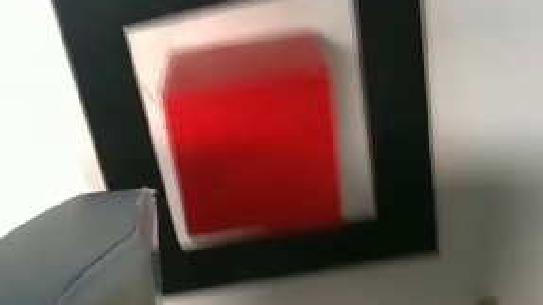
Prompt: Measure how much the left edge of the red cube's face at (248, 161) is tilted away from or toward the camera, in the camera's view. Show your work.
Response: Normal (right, down, forward): (0.07, 0.35, -0.94)
Result: 3° toward.

